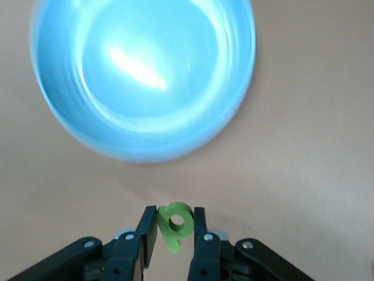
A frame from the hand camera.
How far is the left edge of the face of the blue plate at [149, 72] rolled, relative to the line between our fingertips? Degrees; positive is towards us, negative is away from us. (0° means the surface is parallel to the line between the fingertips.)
-3

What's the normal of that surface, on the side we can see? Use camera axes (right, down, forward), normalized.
x=-0.07, y=0.00, z=-1.00

